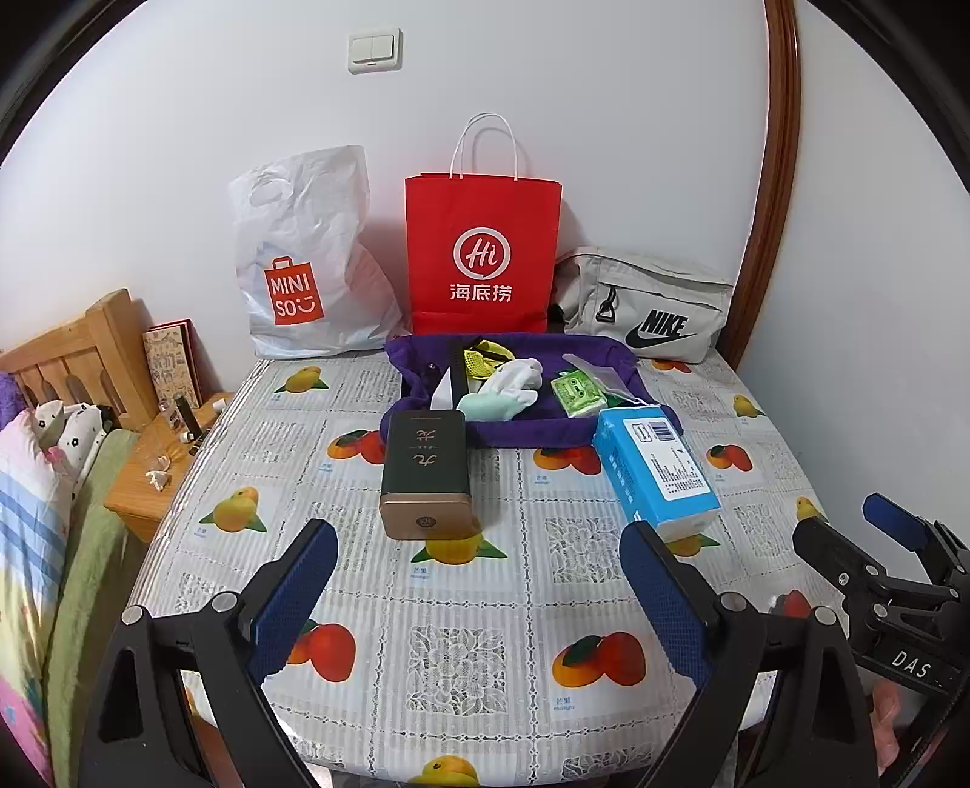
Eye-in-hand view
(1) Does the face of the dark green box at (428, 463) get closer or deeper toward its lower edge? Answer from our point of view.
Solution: Closer
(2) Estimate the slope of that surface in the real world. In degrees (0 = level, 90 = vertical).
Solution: 1°
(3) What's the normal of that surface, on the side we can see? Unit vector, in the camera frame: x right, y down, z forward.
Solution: (0.05, -0.78, -0.62)
